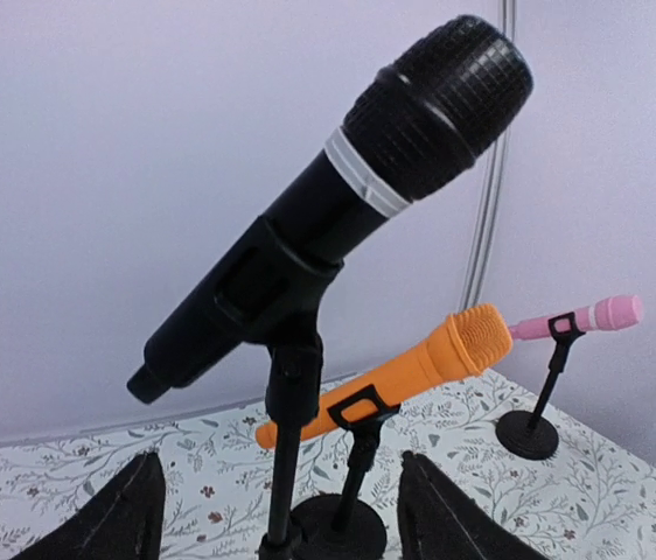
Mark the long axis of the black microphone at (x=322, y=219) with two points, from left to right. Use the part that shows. (x=136, y=398) and (x=510, y=42)
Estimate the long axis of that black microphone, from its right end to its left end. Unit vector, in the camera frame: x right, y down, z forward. x=-0.70, y=0.60, z=0.40
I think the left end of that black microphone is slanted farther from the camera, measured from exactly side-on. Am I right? yep
